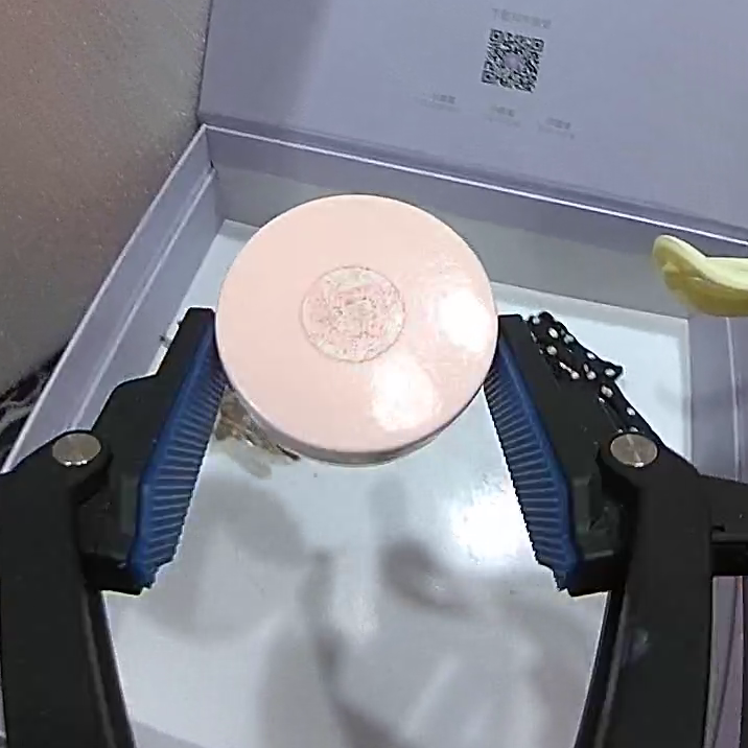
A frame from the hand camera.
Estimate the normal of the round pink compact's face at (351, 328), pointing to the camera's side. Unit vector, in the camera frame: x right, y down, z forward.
(0.04, -0.27, -0.96)
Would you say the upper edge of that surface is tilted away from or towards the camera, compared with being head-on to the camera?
Away from the camera.
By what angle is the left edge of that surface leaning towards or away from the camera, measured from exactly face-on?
1° towards the camera.
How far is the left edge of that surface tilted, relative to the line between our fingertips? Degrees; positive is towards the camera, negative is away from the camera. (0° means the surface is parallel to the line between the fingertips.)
0
